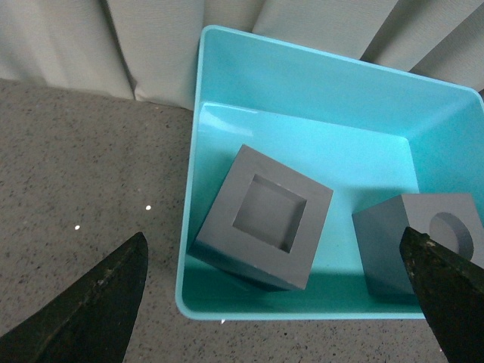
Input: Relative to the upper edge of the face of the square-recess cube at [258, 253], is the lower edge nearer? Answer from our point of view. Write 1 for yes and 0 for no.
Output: 1
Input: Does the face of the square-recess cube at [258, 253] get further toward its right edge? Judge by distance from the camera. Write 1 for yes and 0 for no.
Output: 1
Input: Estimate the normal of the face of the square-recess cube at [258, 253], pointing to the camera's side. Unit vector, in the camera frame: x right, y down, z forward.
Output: (0.30, -0.37, -0.88)
